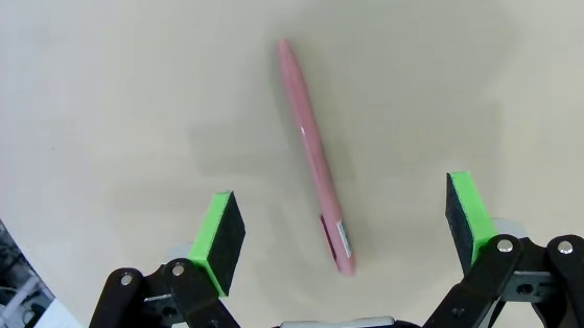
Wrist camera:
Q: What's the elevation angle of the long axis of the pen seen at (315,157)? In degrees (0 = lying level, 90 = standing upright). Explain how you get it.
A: Ends: upper (284,39); lower (348,275)
Axis, lower to upper (right, down, forward): [-0.25, -0.86, -0.45]
Up: [-0.16, 0.51, -0.85]
Result: 1°
